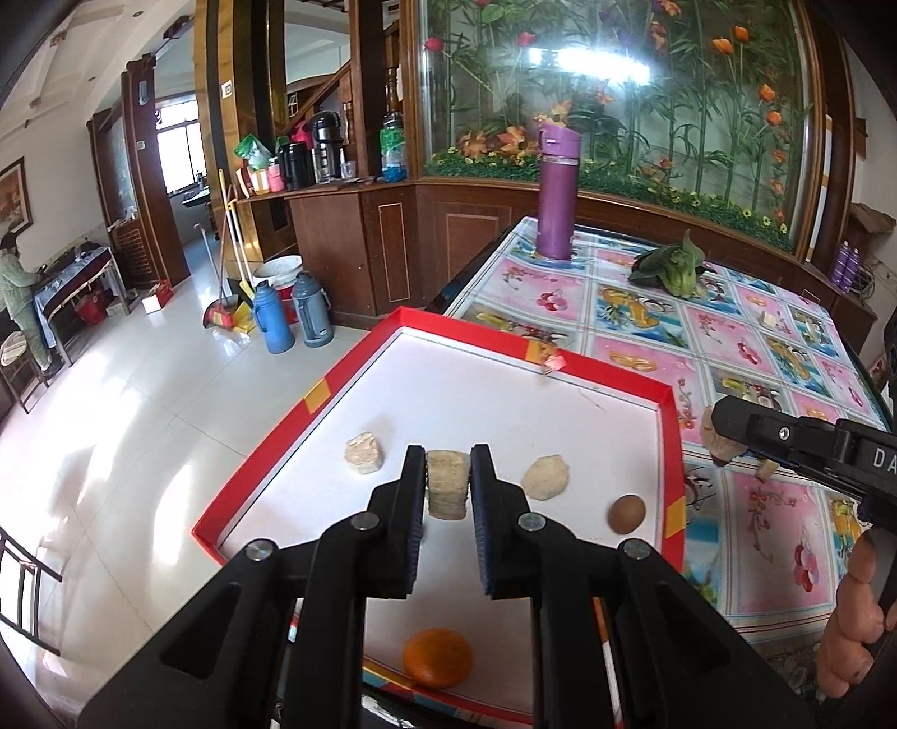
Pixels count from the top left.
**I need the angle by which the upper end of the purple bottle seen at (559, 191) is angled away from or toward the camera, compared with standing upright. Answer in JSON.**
{"direction": "none", "degrees": 0}

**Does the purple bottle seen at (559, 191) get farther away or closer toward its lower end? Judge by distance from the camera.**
Farther away.

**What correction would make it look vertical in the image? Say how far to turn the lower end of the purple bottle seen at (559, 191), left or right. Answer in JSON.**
{"turn": "right", "degrees": 4}

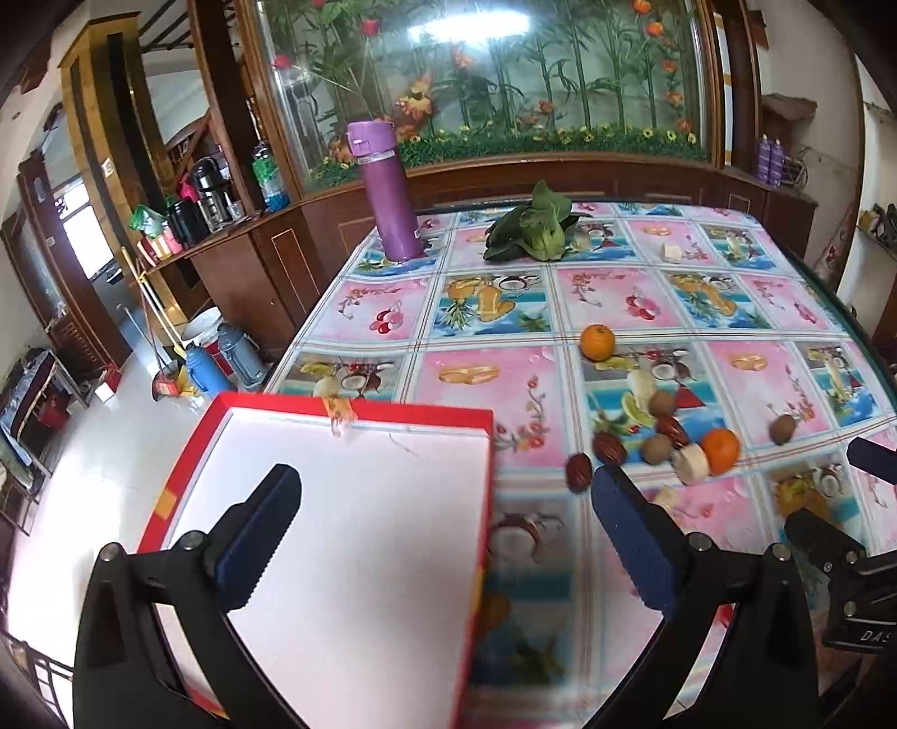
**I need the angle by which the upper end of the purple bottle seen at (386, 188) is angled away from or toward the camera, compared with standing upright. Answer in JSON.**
{"direction": "none", "degrees": 0}

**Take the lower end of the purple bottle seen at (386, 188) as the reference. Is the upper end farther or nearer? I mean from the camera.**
Nearer.

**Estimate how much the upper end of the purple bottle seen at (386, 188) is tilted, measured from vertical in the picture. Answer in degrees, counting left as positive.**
15

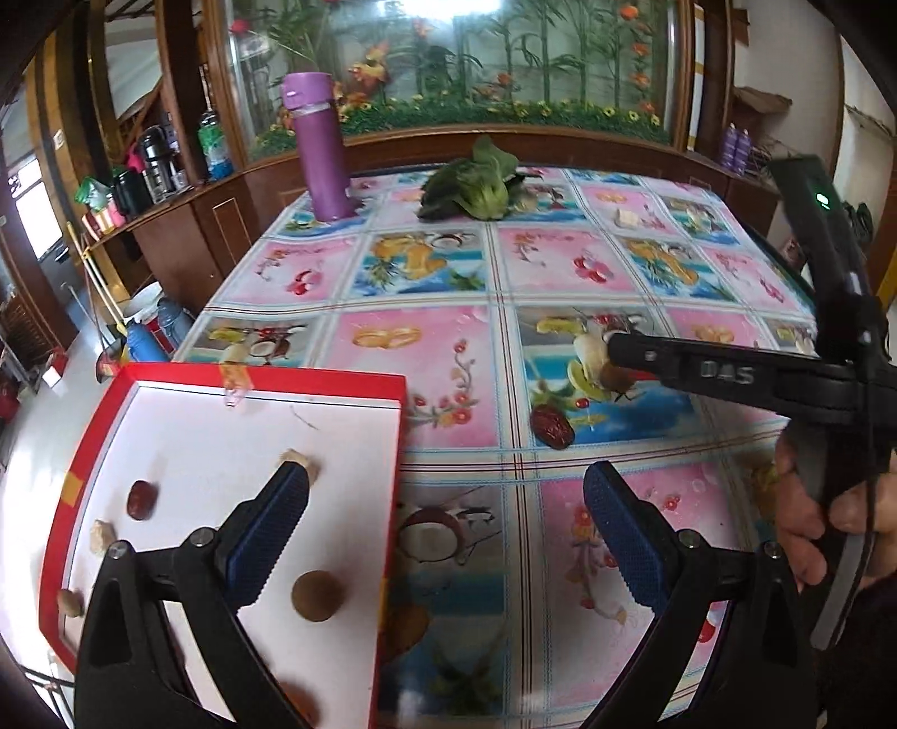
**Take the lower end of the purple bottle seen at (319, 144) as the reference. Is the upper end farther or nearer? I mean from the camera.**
Nearer.

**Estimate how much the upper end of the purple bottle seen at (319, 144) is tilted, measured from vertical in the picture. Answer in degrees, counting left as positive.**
13

